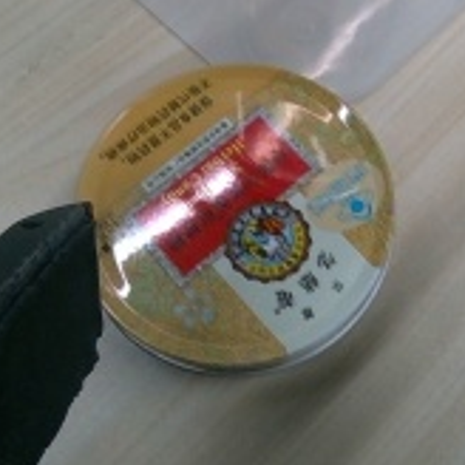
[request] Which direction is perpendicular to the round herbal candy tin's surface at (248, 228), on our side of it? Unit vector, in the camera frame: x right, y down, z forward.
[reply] x=-0.09, y=-0.30, z=-0.95
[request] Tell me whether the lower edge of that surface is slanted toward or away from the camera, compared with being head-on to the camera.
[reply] Toward
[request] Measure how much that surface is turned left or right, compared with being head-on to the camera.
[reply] 4° left
